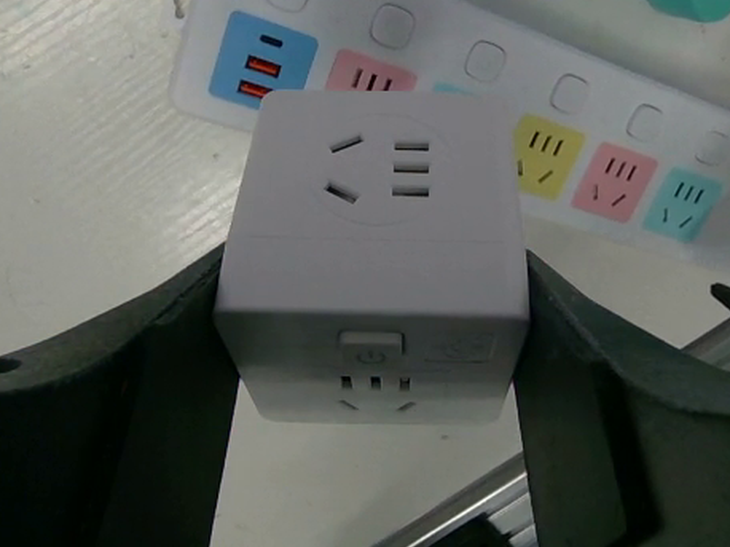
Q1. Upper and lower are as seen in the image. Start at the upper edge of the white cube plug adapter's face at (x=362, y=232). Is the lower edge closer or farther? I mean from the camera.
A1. closer

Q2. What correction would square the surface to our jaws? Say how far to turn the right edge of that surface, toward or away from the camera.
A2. 0°

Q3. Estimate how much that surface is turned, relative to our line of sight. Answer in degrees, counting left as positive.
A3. 4

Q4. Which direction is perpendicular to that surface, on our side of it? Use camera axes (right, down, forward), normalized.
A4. x=-0.05, y=-0.48, z=-0.88

